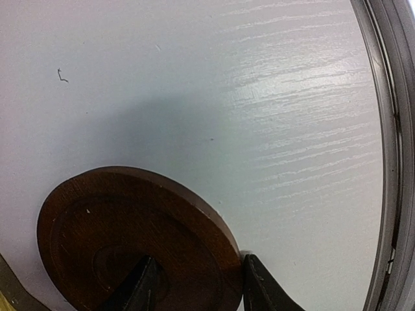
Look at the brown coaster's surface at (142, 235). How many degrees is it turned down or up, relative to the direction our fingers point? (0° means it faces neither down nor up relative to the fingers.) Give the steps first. Normal (right, down, forward): (-0.07, 0.20, -0.98)
Fingers: (-0.02, -0.44, 0.90)
Result: Up by 14 degrees.
